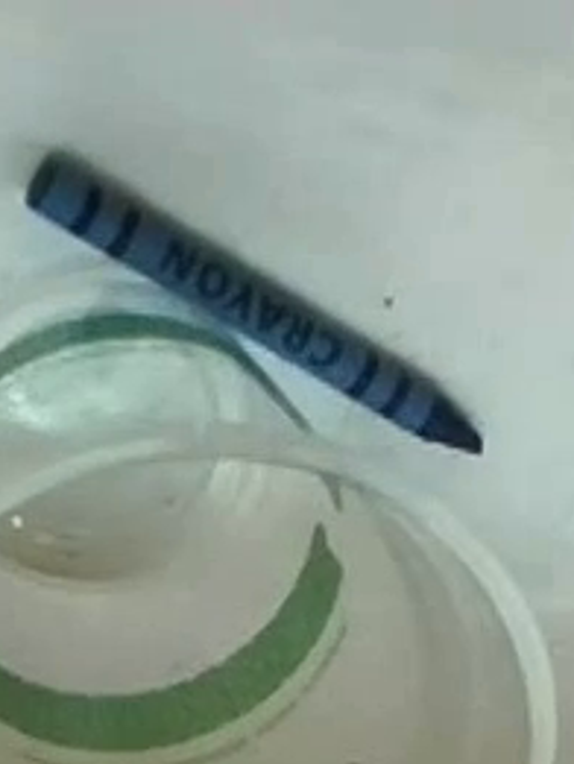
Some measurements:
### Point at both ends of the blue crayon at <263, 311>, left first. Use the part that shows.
<34, 173> and <485, 445>

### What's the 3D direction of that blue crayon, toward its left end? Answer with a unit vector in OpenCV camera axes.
x=-0.81, y=-0.46, z=-0.35

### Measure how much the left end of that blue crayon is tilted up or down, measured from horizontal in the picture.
up by 31 deg

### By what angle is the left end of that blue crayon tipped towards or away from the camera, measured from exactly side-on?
towards by 19 deg

